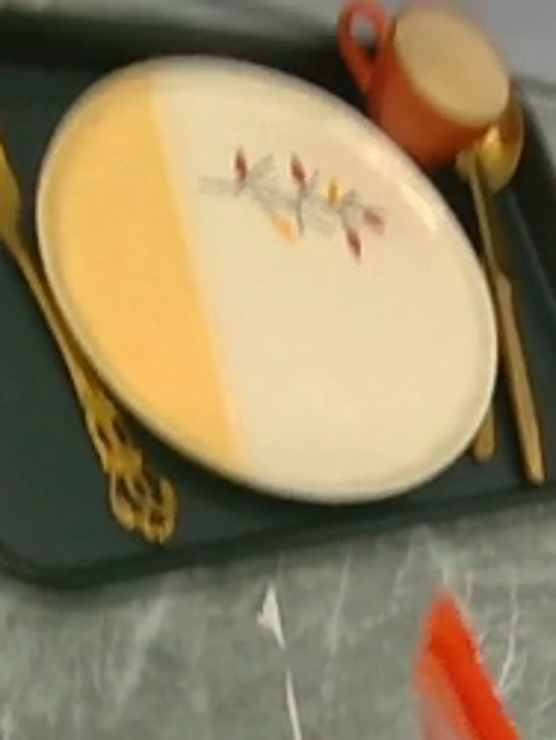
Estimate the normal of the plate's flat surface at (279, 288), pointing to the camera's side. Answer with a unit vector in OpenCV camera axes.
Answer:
x=0.36, y=-0.49, z=-0.79
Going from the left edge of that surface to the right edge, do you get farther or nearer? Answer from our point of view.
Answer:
farther
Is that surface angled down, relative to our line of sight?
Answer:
no
